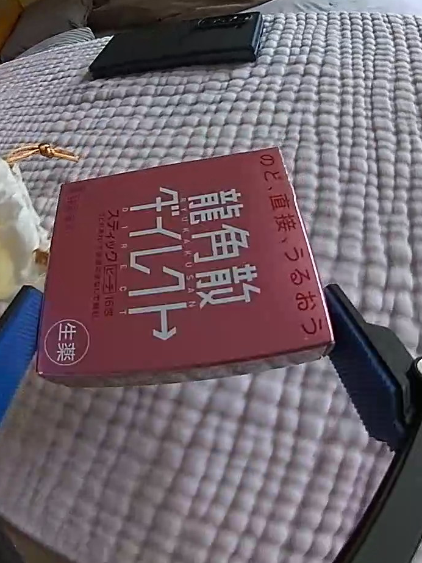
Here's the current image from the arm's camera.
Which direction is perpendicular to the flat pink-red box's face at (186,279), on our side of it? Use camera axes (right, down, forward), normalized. x=-0.11, y=-0.43, z=-0.89
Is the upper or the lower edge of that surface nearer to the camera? Lower
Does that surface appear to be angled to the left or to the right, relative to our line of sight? Left
